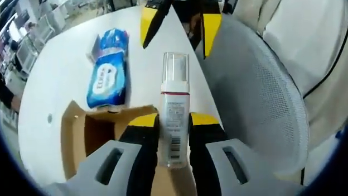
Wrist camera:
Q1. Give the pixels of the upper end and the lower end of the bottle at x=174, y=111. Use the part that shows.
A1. x=175, y=52 and x=173, y=167

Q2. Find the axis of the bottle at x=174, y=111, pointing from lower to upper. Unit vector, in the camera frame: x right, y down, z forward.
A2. [0.02, -0.99, 0.11]

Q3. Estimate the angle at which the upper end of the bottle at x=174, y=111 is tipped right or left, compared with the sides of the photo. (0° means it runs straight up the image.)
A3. 1 deg right

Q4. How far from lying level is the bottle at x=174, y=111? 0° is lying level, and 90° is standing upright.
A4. 16 deg

